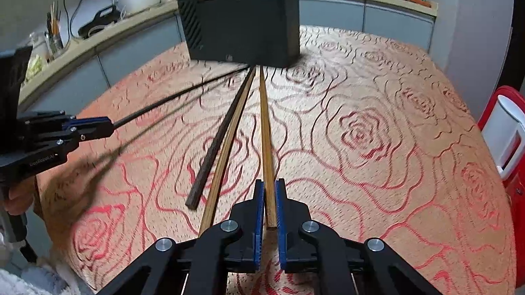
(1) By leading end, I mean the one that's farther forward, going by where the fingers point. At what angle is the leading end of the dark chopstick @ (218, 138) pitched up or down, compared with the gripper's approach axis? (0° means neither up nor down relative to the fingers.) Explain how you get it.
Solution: Ends: upper (251, 68); lower (189, 208)
Axis, lower to upper (right, down, forward): [0.15, -0.69, 0.71]
Fingers: [0.03, -0.31, 0.95]
Result: 26° up
